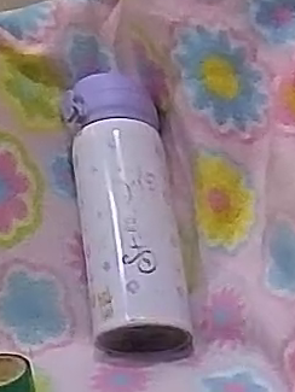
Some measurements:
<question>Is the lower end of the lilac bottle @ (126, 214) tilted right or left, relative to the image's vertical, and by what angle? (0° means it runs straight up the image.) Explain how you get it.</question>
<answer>Ends: lower (145, 358); upper (101, 73)
Result: right by 9°</answer>
